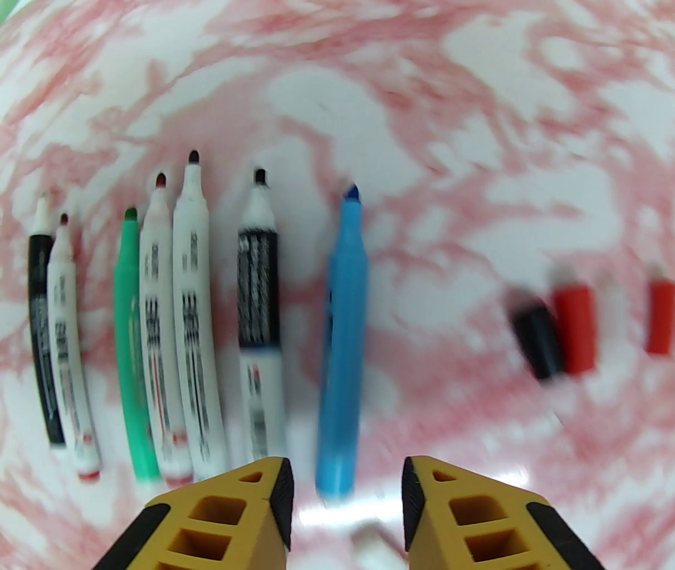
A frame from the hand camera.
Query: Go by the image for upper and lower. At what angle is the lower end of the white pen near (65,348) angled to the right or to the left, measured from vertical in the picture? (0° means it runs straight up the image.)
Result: to the right by 6 degrees
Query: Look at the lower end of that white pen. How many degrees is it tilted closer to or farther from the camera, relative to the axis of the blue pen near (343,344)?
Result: closer to the camera by 6 degrees
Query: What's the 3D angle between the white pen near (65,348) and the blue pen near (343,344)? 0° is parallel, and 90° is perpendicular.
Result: 9 degrees
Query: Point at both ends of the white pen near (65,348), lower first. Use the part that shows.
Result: (93,480) and (63,214)
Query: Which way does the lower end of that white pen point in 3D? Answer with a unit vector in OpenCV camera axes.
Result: [0.10, 0.99, -0.07]
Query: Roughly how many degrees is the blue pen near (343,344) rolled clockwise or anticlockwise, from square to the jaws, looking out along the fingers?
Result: clockwise by 4 degrees
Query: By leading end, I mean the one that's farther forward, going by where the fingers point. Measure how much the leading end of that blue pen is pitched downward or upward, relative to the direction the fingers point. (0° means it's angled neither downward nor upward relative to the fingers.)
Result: upward by 58 degrees
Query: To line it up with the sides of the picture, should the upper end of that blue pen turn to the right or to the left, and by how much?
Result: turn it to the left by 3 degrees
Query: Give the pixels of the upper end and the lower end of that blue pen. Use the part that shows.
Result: (352,185) and (334,500)
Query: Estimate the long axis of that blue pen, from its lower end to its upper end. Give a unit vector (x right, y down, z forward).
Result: [0.06, -0.99, 0.09]
